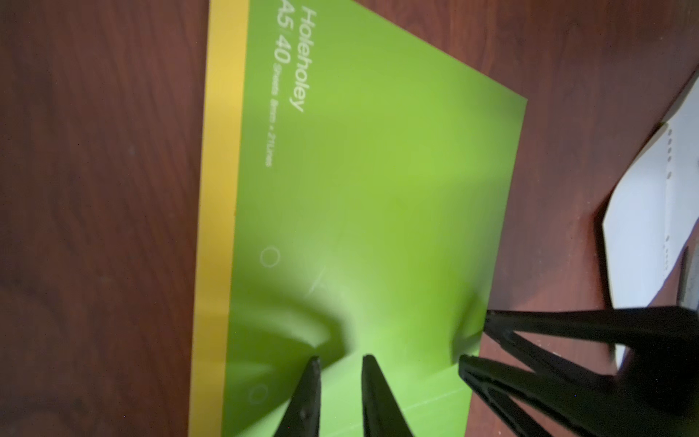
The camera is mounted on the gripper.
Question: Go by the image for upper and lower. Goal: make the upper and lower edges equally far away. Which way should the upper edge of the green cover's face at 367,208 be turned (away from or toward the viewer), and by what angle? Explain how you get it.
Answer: Normal (right, down, forward): (0.47, 0.14, -0.87)
Result: Turn it 8° away from the viewer.

